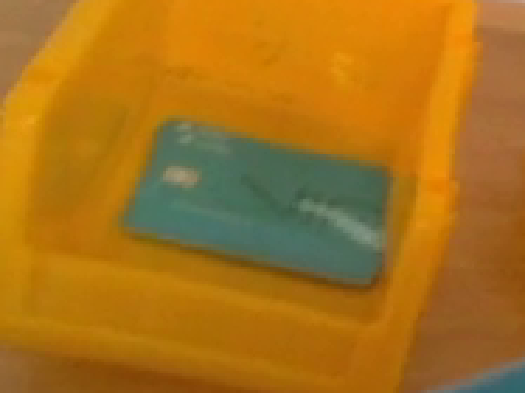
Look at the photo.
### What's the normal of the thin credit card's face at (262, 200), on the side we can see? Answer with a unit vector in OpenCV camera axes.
(0.13, -0.74, -0.66)

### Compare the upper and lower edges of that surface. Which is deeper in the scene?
upper

